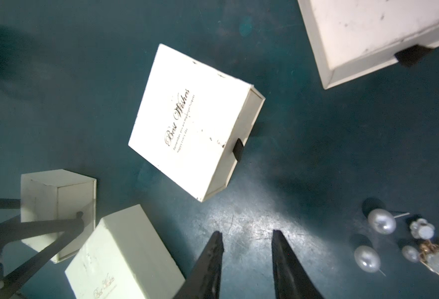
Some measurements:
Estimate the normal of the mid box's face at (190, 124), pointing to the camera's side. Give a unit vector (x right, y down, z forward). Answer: (-0.45, 0.03, -0.89)
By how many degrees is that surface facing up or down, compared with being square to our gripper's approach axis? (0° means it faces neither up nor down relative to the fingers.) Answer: 25° up
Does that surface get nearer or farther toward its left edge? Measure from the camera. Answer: Farther
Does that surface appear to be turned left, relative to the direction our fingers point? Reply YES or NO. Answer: YES
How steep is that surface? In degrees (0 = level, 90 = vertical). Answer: 0°
